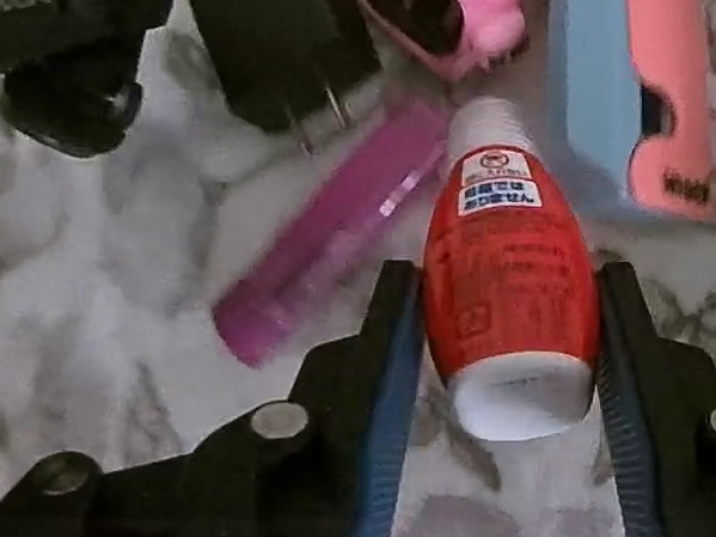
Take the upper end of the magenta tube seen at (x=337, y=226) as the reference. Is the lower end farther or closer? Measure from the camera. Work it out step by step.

Ends: lower (x=230, y=352); upper (x=445, y=100)
Axis, upper to lower (right, down, forward): (-0.64, 0.75, 0.16)
Result: farther

